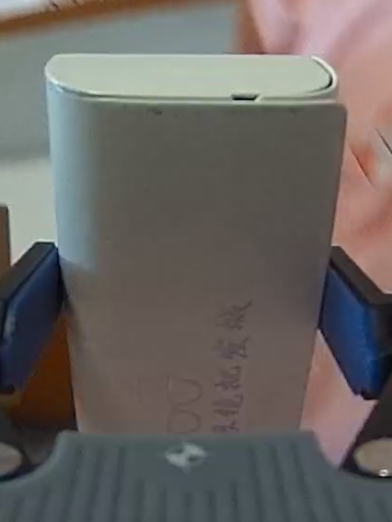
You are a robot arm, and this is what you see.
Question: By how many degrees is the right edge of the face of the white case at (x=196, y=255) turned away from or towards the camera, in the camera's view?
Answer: 0 degrees.

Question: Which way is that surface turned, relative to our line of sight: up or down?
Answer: Down.

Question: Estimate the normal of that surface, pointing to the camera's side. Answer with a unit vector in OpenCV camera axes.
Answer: x=0.00, y=0.44, z=-0.90

